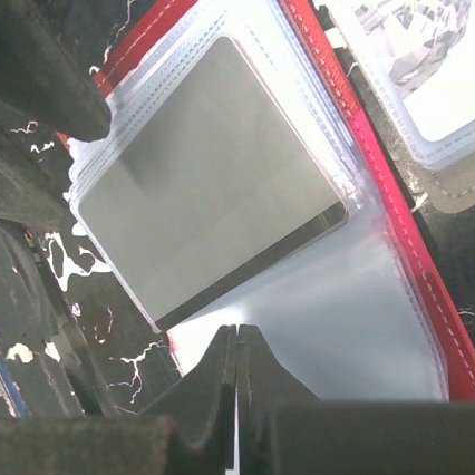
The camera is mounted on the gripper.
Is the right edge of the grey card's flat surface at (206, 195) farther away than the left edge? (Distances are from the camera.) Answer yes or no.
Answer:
No.
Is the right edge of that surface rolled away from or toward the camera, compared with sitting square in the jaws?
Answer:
Toward the camera.
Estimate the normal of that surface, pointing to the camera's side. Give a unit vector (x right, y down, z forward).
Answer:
x=-0.51, y=0.31, z=-0.80
